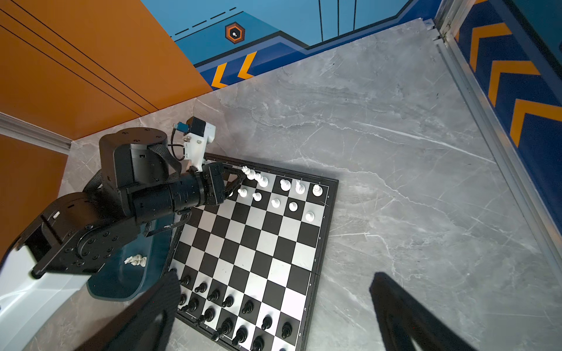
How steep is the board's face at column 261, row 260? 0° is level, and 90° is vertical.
0 deg.
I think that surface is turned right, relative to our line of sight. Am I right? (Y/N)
N
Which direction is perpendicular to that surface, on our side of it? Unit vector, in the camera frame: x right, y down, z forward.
[-0.26, -0.28, -0.92]
